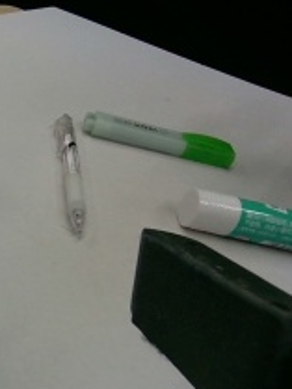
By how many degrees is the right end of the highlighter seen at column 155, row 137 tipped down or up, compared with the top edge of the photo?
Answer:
down by 13°
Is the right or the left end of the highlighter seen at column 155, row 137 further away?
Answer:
the right end
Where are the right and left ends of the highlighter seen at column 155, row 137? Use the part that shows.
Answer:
column 235, row 156 and column 84, row 121
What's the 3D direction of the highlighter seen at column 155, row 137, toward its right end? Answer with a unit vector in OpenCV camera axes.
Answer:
[0.91, 0.25, 0.33]
